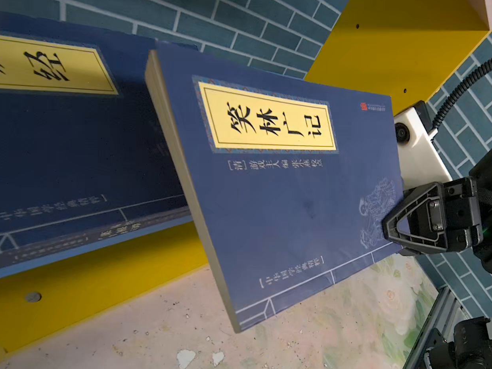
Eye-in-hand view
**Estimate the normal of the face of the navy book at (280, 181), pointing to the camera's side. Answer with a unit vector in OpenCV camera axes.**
x=0.47, y=-0.24, z=-0.85

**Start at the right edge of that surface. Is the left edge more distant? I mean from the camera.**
no

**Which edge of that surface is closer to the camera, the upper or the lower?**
lower

